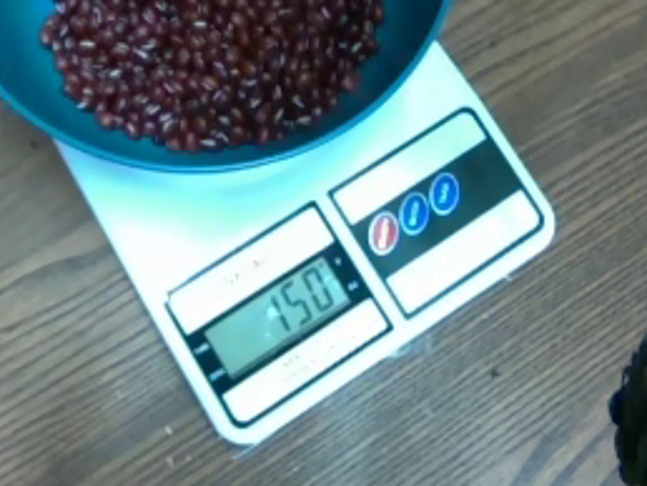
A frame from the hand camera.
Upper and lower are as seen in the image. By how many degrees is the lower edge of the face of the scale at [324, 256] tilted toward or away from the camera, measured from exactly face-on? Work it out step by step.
Normal (right, down, forward): (0.14, -0.06, -0.99)
Result: toward the camera by 2 degrees
